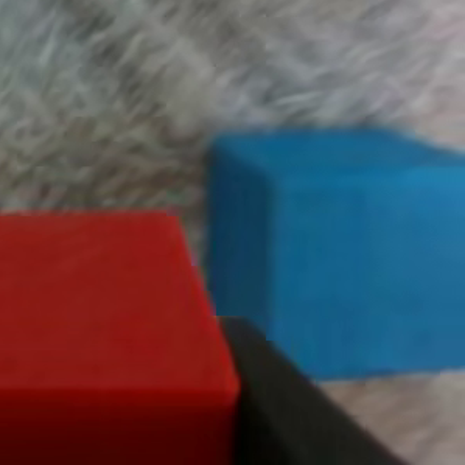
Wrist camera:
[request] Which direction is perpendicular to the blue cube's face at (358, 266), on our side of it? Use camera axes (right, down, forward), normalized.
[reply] [0.29, 0.31, -0.91]
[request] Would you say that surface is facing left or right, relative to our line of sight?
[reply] right
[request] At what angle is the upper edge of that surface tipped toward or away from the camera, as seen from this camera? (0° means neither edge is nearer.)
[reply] toward by 21°
